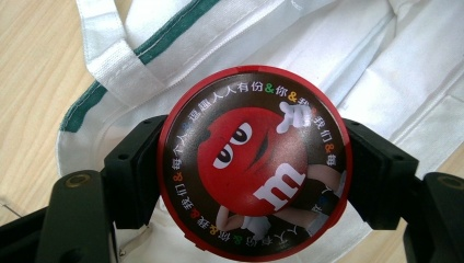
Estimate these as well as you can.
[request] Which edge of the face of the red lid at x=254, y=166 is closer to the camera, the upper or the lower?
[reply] The upper edge.
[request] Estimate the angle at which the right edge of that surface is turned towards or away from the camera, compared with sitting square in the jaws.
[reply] 2° towards the camera.
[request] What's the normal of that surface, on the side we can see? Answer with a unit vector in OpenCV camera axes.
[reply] (-0.03, 0.08, -1.00)
